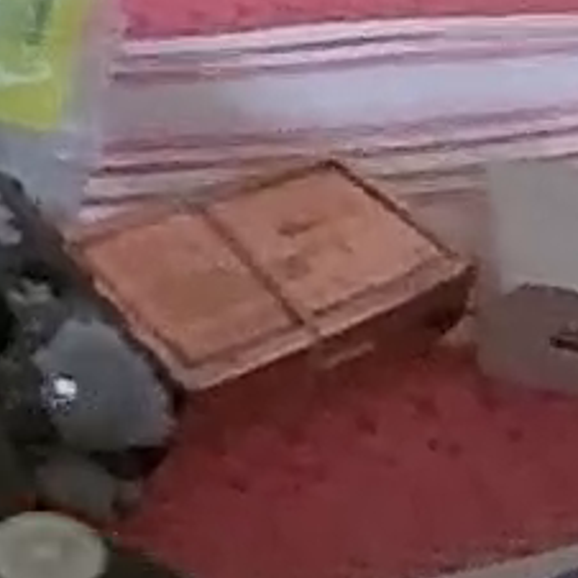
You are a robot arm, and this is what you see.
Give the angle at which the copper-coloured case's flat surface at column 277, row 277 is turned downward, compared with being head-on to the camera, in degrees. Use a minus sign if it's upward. -53
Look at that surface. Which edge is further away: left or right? right
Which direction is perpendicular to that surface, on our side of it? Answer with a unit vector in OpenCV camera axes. (0.25, -0.77, -0.58)
